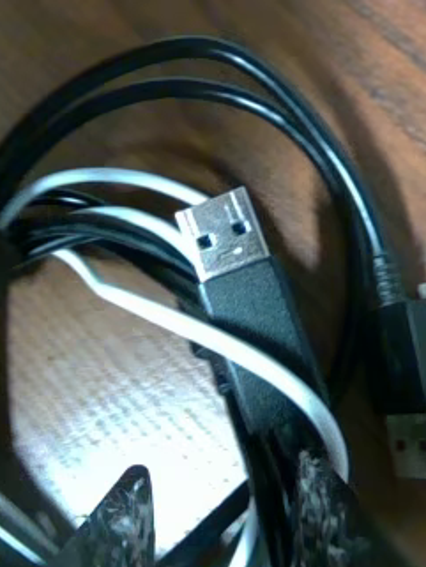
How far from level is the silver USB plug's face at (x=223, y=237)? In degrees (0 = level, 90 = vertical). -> 5°
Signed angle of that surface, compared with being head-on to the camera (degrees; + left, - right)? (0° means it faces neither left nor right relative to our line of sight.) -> 11
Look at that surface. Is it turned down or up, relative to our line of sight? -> Up
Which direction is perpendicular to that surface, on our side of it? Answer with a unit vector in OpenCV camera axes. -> [-0.21, -0.14, -0.97]
